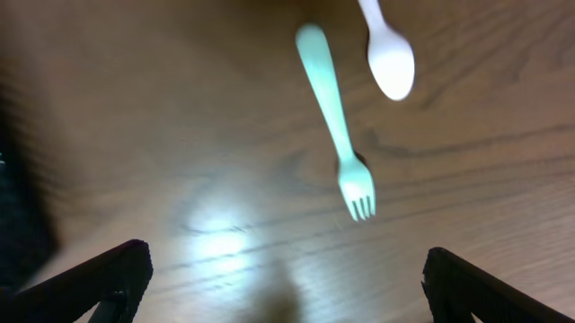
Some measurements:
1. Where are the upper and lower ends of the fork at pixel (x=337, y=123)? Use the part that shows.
(x=305, y=25) and (x=366, y=219)
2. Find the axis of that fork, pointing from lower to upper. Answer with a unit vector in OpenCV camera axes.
(-0.33, -0.92, -0.21)
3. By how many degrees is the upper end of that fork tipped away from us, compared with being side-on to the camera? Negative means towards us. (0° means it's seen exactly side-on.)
-10
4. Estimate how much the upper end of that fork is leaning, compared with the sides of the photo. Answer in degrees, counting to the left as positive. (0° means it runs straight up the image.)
17
